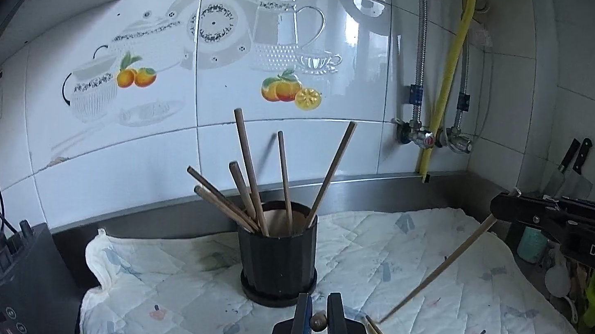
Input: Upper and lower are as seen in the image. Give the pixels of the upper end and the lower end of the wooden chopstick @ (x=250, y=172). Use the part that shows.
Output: (x=237, y=108) and (x=265, y=237)
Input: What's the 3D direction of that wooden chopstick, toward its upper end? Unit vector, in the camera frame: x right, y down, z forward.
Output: [-0.11, -0.91, -0.39]
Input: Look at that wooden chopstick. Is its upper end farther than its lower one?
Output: No
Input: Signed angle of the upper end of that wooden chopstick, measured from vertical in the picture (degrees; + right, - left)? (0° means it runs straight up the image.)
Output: -12
